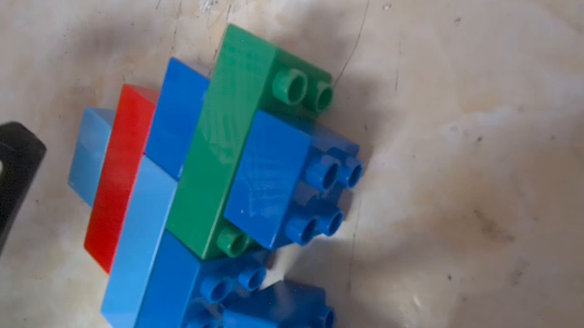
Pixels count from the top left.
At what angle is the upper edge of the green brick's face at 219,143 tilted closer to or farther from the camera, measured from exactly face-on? farther from the camera by 6 degrees
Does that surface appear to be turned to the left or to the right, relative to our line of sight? to the left
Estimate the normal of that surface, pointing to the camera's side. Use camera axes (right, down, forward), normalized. (-0.55, -0.04, -0.83)
